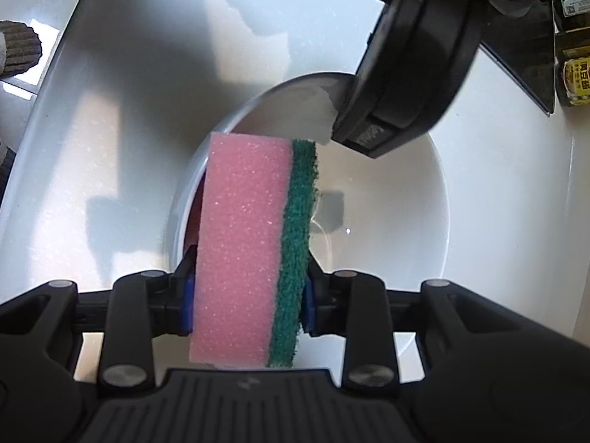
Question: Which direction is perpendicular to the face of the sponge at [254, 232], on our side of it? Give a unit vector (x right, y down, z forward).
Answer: (0.09, -0.02, -1.00)

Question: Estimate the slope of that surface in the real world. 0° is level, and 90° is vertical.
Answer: 29 degrees

